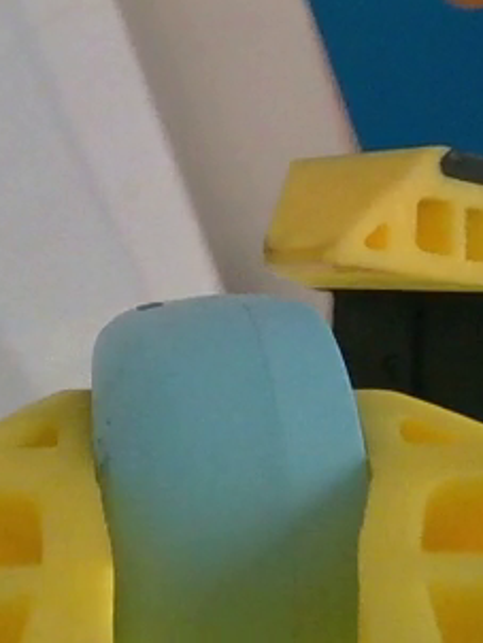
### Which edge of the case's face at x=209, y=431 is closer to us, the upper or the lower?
Lower

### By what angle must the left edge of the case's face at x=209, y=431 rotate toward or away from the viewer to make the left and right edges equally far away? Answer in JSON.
{"turn": "toward", "degrees": 5}

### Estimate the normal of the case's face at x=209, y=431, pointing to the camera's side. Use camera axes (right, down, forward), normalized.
[-0.04, -0.72, -0.69]

